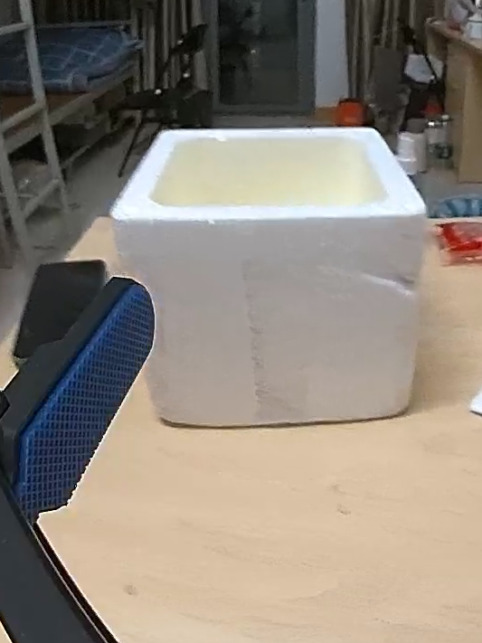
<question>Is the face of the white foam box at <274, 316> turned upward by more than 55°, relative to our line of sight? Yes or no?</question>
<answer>No</answer>
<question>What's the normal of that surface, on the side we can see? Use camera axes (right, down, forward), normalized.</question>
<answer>x=-0.03, y=0.58, z=-0.81</answer>
